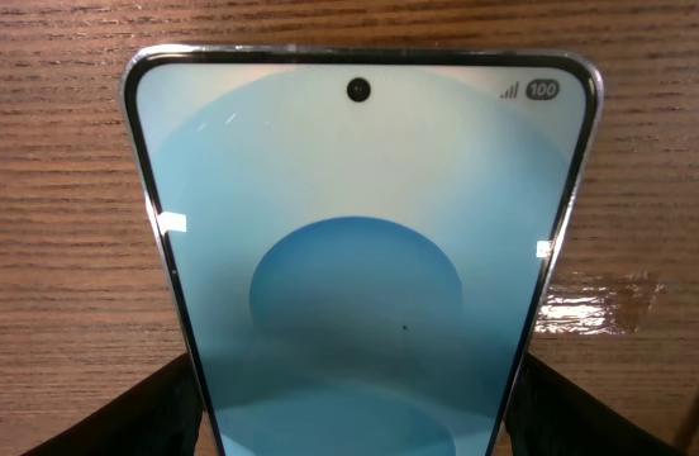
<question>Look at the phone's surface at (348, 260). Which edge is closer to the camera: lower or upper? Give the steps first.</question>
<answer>Normal (right, down, forward): x=-0.02, y=0.35, z=-0.94
Result: upper</answer>
